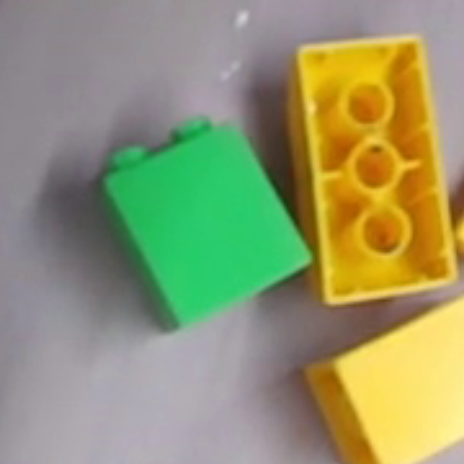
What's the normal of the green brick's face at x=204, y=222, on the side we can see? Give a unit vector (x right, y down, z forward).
[0.13, -0.11, -0.98]
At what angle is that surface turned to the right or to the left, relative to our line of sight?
To the right by 6 degrees.
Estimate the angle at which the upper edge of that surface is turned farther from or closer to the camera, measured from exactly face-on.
Farther from the camera by 7 degrees.
